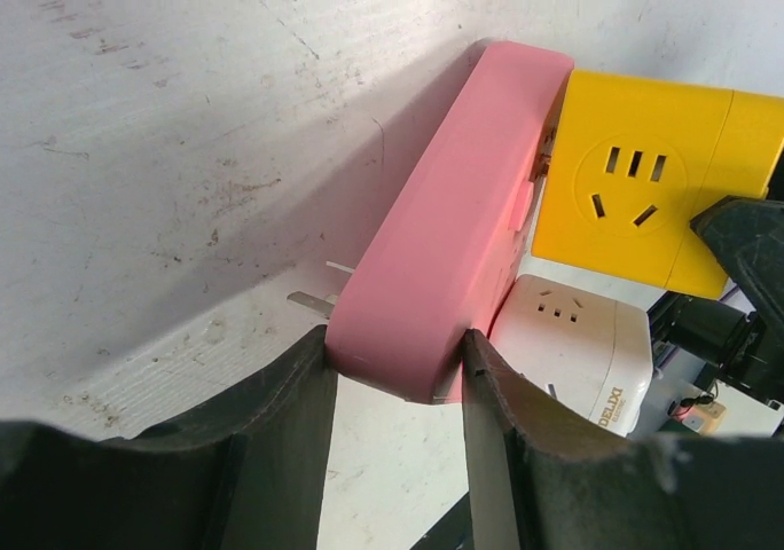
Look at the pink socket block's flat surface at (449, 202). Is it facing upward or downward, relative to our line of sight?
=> Up.
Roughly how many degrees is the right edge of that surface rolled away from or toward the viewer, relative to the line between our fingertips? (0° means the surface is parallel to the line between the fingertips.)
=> 2 degrees toward.
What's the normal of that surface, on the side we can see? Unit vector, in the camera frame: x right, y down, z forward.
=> [-0.08, -0.48, -0.87]
